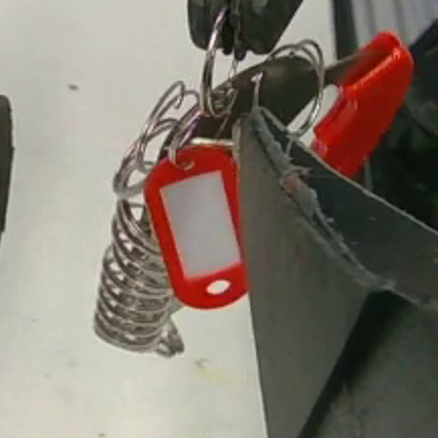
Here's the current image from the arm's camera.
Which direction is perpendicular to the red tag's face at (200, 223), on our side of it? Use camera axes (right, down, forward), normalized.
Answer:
[-0.07, 0.48, -0.87]
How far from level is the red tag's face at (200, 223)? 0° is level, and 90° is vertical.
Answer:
61°
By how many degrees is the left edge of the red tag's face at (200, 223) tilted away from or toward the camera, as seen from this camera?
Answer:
away by 6°
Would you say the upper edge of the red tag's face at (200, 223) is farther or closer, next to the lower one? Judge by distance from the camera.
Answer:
closer
